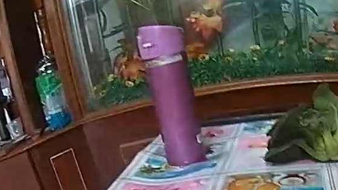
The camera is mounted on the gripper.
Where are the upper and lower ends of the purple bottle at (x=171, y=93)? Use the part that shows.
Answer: (x=156, y=22) and (x=187, y=164)
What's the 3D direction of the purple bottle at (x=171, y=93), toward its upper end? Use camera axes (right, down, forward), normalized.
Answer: x=-0.23, y=-0.96, z=-0.15
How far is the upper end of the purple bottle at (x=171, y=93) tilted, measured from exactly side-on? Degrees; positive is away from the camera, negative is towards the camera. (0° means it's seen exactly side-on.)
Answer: -9
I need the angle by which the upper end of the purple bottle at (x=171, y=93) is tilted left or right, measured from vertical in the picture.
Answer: 12° left
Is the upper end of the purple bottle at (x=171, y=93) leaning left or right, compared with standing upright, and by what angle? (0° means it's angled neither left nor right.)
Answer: 1° left
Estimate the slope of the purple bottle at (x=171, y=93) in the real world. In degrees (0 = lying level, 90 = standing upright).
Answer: 89°
